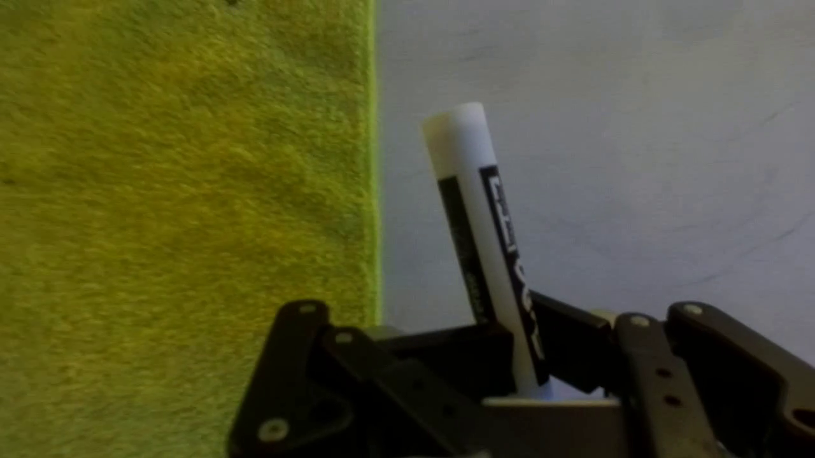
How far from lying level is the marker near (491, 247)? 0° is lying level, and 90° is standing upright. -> 2 deg
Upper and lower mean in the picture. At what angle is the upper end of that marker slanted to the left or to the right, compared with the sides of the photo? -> left by 17 deg
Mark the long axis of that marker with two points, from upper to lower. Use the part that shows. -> (447, 109) and (537, 393)
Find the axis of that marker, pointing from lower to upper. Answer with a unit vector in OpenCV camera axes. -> [-0.31, -0.95, -0.05]
